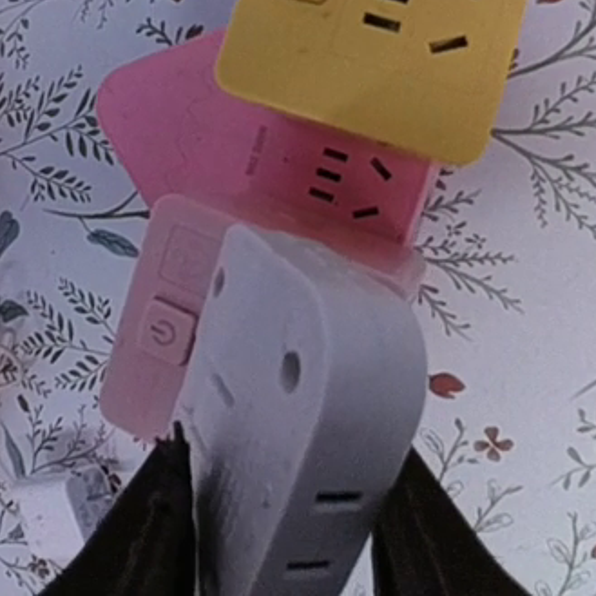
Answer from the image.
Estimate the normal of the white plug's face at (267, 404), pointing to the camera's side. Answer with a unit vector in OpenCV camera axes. [-0.85, -0.14, -0.51]
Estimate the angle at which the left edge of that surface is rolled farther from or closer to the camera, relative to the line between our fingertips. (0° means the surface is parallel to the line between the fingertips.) farther by 59°
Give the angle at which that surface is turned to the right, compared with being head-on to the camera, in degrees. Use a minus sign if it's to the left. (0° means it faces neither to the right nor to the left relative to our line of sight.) -61
